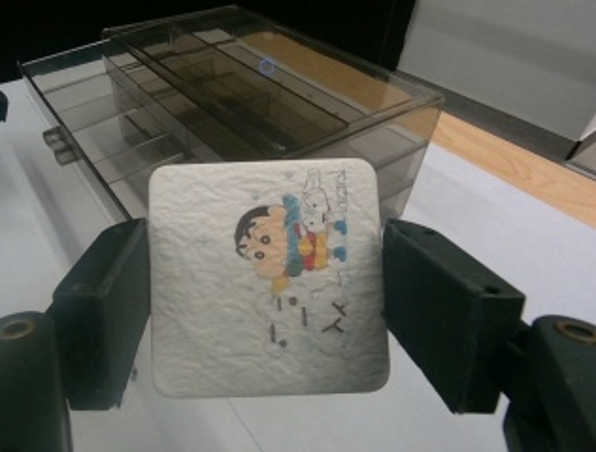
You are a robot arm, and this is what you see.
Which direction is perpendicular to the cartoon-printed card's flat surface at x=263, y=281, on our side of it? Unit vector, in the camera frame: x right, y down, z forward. (0.11, -0.12, -0.99)
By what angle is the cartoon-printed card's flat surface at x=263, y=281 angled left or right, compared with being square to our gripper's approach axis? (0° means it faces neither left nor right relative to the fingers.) 4 degrees left
